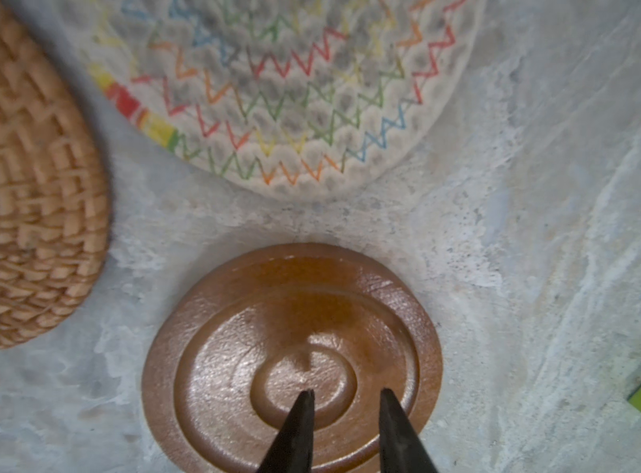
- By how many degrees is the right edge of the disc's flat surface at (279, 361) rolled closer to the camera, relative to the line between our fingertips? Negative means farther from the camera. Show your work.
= Normal (right, down, forward): (0.08, 0.29, -0.95)
Line between the fingertips: (1.00, 0.01, -0.09)
Result: -10
